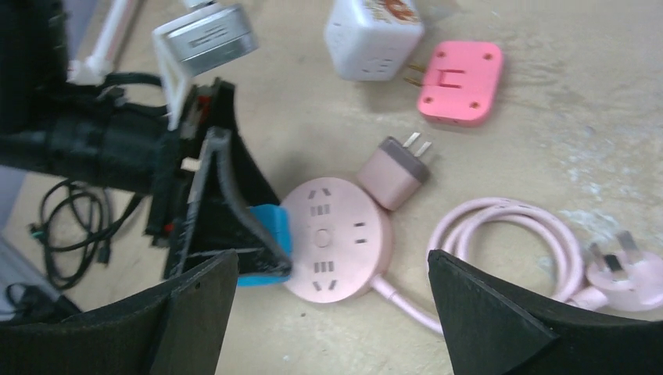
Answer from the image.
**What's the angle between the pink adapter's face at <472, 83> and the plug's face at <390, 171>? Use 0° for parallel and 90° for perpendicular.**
5°

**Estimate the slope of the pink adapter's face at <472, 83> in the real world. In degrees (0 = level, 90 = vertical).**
1°

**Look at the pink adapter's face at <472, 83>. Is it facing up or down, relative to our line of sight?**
up

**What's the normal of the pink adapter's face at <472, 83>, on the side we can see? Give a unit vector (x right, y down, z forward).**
x=-0.45, y=-0.20, z=-0.87

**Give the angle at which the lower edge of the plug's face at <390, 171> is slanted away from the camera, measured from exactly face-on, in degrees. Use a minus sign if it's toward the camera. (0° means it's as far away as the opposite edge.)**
-12

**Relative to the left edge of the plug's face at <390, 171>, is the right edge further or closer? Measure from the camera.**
closer

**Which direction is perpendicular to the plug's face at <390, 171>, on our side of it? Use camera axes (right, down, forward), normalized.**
x=-0.51, y=-0.15, z=-0.85

